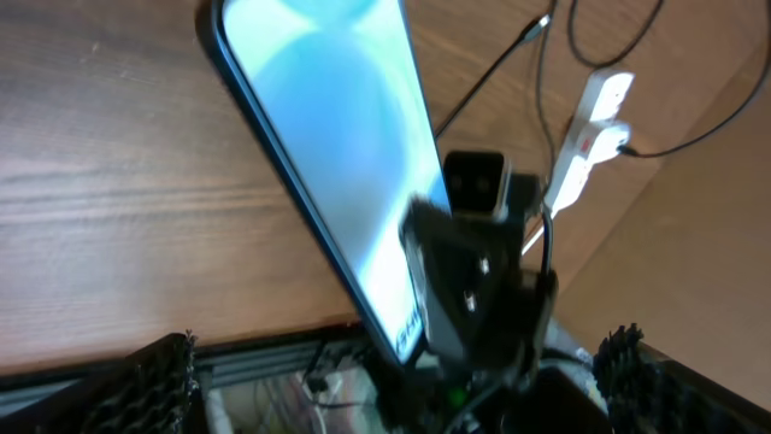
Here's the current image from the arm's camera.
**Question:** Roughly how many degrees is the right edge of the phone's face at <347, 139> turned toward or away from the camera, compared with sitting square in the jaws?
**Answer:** 52° away from the camera

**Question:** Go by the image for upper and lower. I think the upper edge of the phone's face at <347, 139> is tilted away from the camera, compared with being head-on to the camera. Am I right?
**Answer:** no

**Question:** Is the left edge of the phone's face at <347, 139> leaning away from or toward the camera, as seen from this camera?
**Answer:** toward the camera

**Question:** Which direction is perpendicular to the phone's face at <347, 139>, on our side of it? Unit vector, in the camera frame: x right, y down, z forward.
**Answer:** [0.78, 0.25, -0.57]

